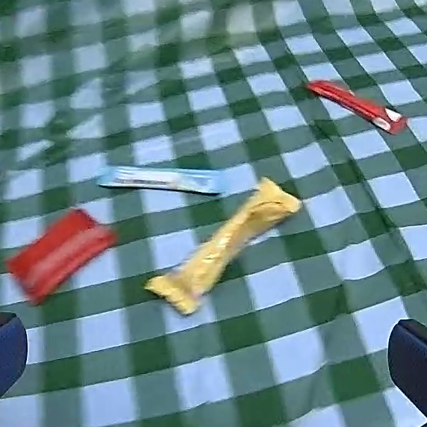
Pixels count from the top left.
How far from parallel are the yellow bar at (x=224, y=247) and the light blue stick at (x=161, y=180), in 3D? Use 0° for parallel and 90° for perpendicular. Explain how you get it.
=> Ends: lower (x=164, y=308); upper (x=285, y=185)
Axis, upper to lower (right, down, forward): (-0.67, 0.65, -0.36)
Other ends: right (x=224, y=184); left (x=98, y=176)
Other axis, left to right: (0.97, 0.07, -0.24)
Result: 59°
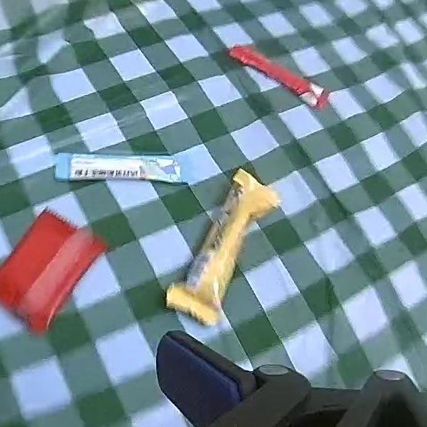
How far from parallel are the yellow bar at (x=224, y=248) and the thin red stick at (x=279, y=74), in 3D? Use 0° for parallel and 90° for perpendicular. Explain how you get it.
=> Ends: upper (x=259, y=177); lower (x=186, y=318)
Axis, lower to upper (right, down, forward): (0.42, -0.78, 0.46)
Other ends: right (x=326, y=103); left (x=230, y=46)
Other axis, left to right: (0.83, 0.55, -0.11)
Result: 83°
